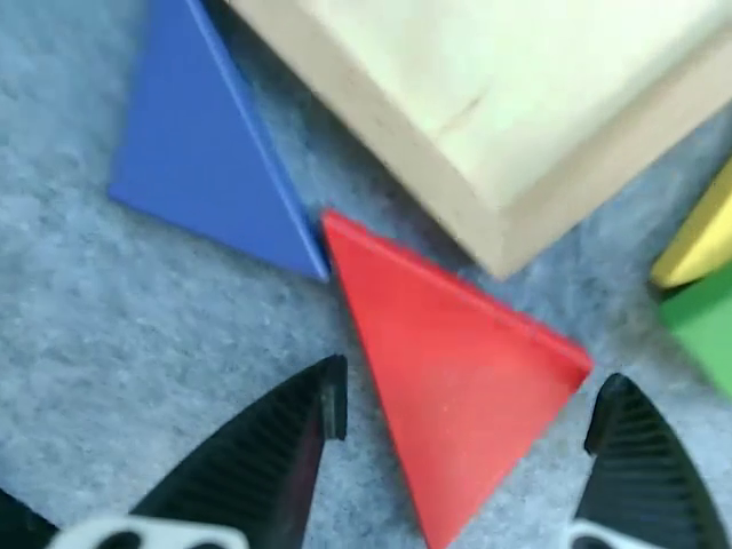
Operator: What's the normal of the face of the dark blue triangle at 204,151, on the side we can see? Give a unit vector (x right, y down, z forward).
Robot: [0.01, 0.32, -0.95]
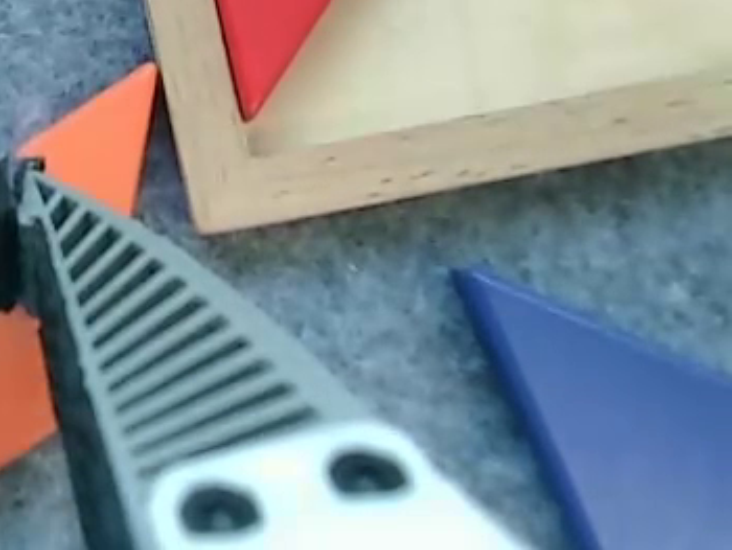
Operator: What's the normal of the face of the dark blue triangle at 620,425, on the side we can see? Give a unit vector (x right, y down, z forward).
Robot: [0.23, 0.01, -0.97]
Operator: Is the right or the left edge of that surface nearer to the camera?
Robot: left
